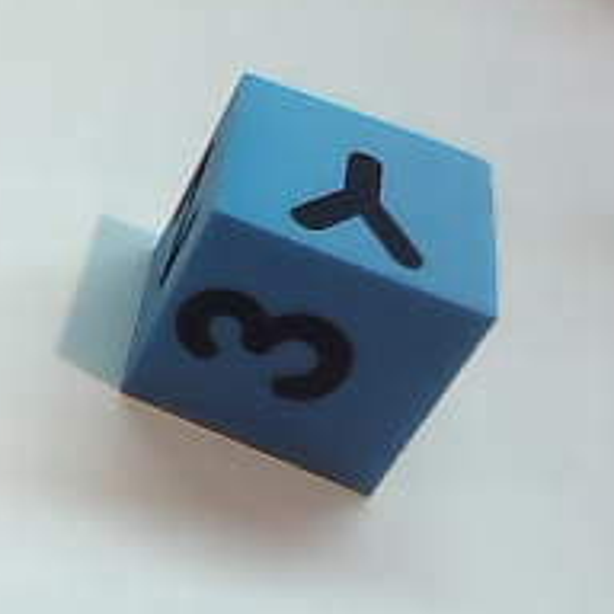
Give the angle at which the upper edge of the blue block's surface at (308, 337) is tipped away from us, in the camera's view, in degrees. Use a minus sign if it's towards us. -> -39
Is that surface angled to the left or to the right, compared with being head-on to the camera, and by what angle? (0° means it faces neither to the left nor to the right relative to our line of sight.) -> 6° left
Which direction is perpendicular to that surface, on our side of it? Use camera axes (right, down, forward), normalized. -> x=-0.09, y=0.61, z=-0.79
